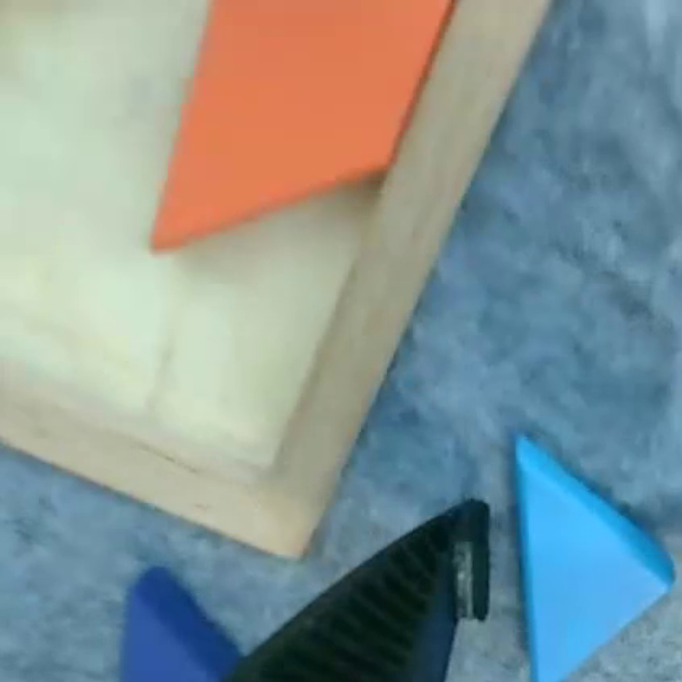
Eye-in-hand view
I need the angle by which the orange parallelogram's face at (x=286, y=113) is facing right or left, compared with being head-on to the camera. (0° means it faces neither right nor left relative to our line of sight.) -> 17° left
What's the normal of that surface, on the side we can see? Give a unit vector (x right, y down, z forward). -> [-0.23, 0.33, -0.91]
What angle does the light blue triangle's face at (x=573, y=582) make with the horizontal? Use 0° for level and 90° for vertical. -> 3°
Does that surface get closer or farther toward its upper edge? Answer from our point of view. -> closer
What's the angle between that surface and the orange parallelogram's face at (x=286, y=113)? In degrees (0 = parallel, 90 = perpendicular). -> 5°
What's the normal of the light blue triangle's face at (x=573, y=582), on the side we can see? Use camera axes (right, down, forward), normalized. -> [-0.30, 0.29, -0.91]
